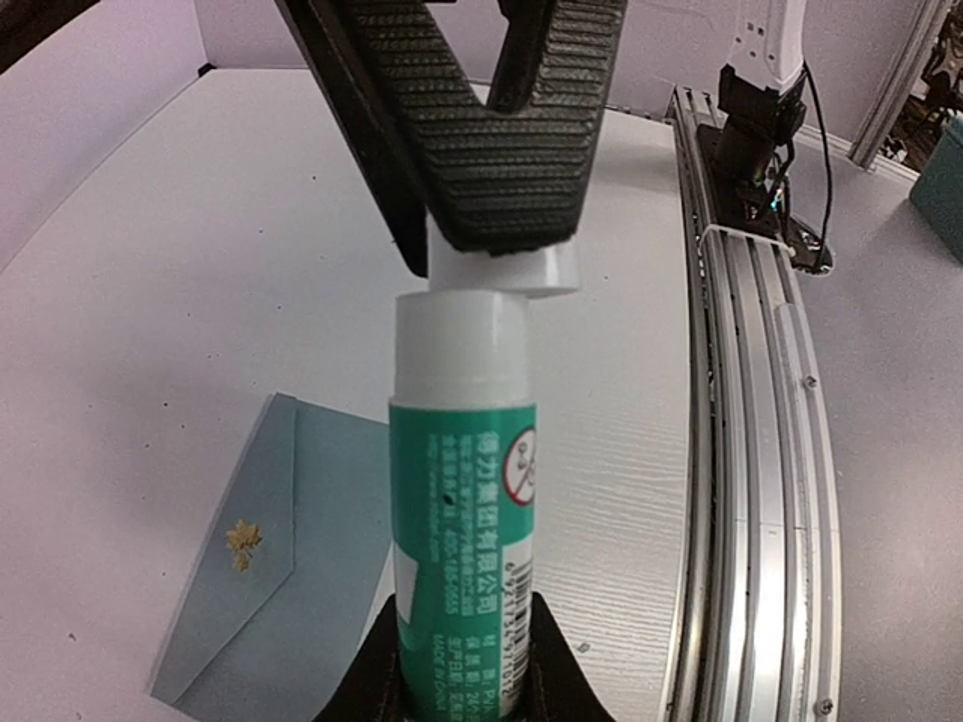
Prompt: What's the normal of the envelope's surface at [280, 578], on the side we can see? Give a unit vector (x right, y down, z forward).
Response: (0.05, -0.57, -0.82)

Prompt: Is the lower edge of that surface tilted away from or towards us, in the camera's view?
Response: Towards

